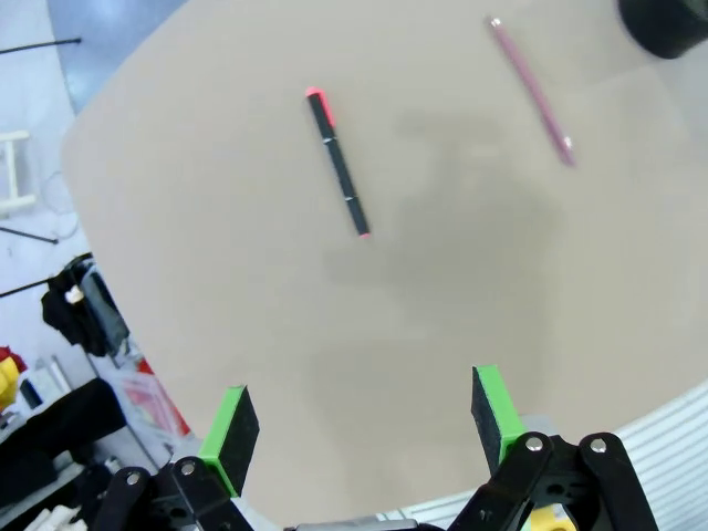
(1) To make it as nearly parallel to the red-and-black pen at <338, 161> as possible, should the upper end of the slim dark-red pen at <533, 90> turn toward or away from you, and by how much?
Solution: Turn it away from me by 2°.
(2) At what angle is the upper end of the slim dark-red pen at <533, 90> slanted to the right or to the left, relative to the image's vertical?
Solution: To the left by 29°.
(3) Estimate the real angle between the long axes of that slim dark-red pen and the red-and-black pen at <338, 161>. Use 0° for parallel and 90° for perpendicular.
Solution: 8°.
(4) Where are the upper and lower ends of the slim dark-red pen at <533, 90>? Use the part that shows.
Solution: <489, 17> and <572, 166>
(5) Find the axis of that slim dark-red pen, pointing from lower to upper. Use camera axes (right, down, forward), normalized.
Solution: [-0.45, -0.89, -0.06]
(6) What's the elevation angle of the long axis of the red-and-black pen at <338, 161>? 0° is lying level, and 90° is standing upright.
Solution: 0°.
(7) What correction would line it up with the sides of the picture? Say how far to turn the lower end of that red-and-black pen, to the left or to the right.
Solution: Turn it to the left by 20°.
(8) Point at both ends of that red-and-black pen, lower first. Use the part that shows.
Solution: <365, 236> and <311, 86>
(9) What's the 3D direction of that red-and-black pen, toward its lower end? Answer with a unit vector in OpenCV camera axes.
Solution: [0.33, 0.94, 0.11]
